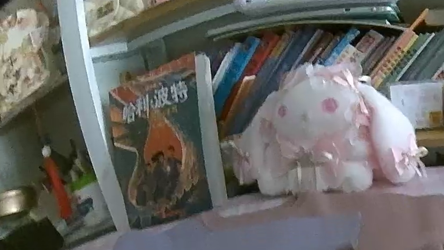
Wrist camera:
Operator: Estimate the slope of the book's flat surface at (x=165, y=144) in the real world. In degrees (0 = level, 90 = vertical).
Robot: 77 degrees
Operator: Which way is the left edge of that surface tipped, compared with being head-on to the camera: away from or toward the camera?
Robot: Away
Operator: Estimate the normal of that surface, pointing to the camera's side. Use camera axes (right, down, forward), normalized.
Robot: (-0.49, 0.02, -0.87)
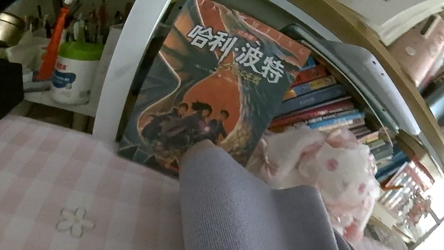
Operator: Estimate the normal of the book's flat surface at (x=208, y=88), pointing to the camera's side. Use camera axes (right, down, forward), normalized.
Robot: (0.01, 0.13, -0.99)
